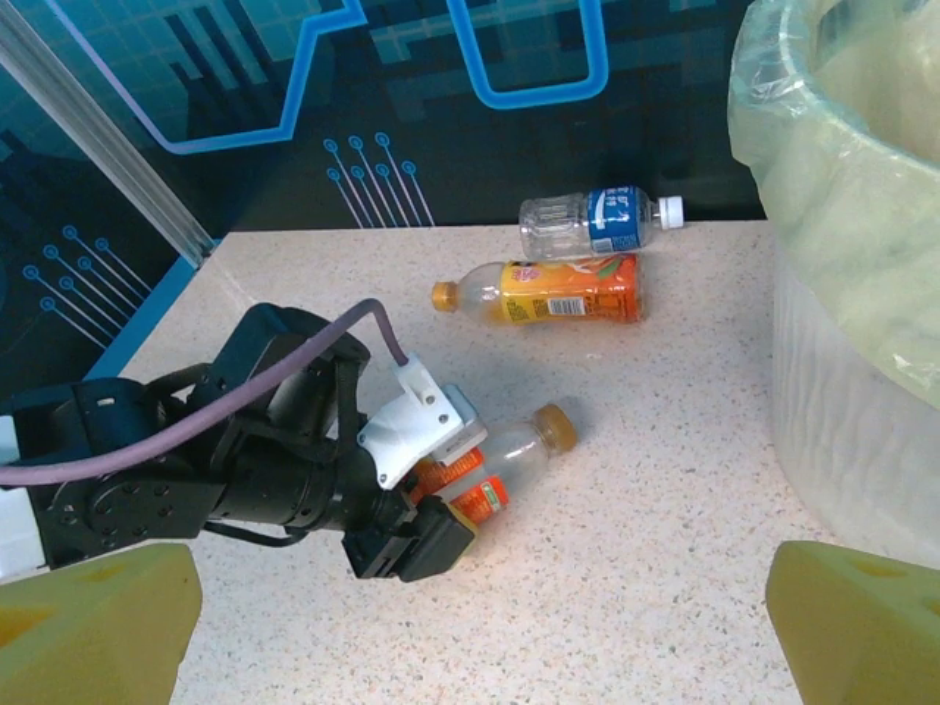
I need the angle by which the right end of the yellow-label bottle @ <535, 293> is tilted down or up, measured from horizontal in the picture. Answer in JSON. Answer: {"direction": "up", "degrees": 3}
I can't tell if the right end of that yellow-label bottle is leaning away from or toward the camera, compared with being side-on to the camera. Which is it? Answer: toward
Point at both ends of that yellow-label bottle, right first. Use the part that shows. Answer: <641, 288> and <432, 298>
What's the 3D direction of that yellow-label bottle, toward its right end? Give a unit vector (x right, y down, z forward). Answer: x=0.90, y=0.00, z=-0.44
